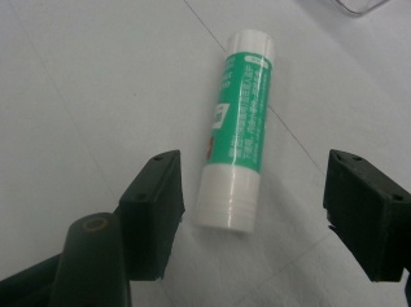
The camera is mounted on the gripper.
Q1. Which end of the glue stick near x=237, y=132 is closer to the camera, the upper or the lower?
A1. Lower

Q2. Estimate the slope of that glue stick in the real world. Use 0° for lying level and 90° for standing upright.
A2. 0°

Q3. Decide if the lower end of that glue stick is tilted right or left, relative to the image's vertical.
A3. Left

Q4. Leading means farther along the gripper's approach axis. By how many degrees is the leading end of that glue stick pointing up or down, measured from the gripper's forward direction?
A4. 54° up

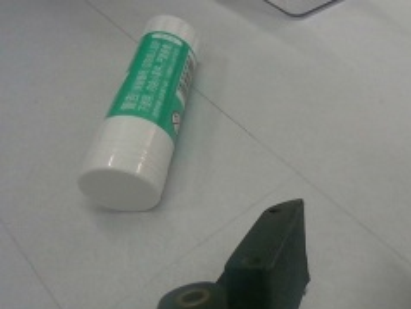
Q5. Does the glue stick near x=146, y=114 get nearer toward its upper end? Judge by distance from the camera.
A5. No

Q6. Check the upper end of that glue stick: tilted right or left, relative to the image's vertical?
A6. Right

